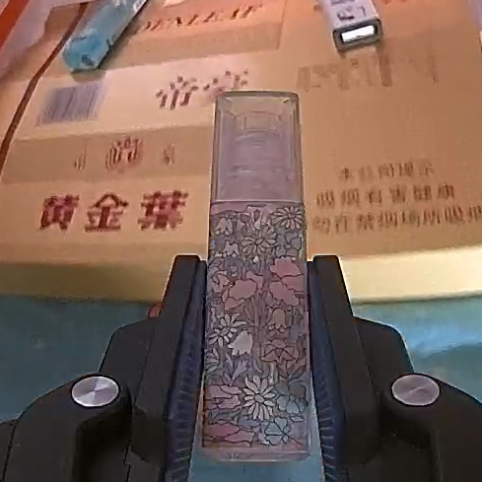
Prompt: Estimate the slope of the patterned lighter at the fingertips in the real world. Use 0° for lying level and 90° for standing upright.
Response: 7 degrees

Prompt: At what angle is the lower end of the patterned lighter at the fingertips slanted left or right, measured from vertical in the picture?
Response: 0 degrees

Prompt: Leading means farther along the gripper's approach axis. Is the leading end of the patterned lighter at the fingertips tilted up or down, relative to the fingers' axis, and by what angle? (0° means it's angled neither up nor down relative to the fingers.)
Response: 38 degrees up

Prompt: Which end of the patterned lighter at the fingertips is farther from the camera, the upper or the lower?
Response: upper

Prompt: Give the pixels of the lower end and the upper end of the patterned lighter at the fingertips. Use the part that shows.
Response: 259,460 and 256,92

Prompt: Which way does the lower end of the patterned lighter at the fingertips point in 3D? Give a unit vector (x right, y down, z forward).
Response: [-0.01, 0.90, -0.43]

